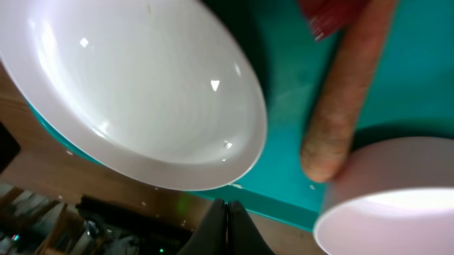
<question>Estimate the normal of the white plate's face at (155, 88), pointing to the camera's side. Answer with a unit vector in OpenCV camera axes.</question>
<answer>(-0.24, 0.67, -0.70)</answer>
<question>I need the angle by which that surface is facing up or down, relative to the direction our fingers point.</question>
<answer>down by 18°</answer>
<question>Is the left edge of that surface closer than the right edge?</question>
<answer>nope</answer>
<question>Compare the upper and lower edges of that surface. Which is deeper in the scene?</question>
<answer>lower</answer>
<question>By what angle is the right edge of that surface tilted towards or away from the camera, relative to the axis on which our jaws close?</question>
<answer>towards by 13°</answer>
